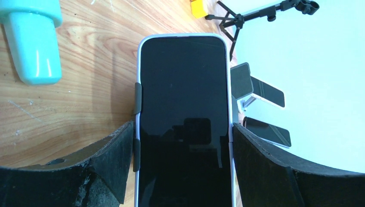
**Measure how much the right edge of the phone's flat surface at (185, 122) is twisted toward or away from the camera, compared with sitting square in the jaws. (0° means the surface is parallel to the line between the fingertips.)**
1° toward the camera

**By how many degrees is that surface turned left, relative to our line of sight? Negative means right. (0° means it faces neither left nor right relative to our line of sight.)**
1

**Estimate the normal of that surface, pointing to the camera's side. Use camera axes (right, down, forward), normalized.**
x=-0.03, y=-0.12, z=-0.99

